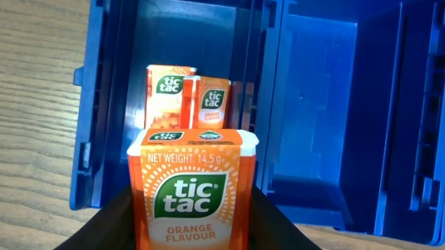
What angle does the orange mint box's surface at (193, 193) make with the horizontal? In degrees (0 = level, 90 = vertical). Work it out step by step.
Normal (right, down, forward): [0.11, 0.28, -0.95]
Up: [0.15, 0.09, -0.98]
Result: 11°

